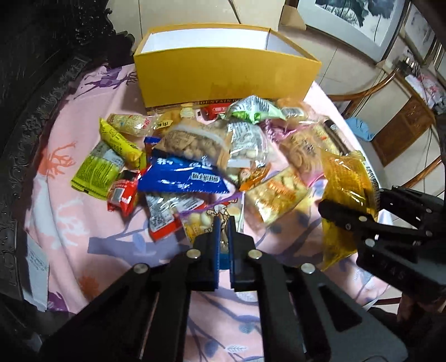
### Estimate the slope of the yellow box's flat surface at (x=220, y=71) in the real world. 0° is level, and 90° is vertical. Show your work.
Normal (right, down, forward): [0.21, 0.88, -0.42]
Up: [0.10, -0.44, -0.89]
Result: 90 deg

